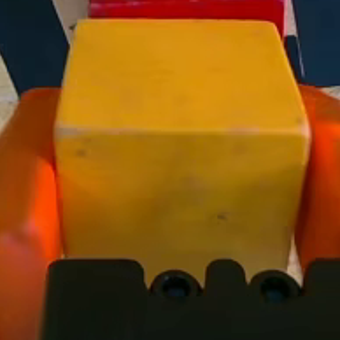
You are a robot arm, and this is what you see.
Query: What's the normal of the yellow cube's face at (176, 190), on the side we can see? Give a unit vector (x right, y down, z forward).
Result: (-0.01, 0.62, -0.78)
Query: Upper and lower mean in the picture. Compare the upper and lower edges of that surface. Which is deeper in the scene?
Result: Lower
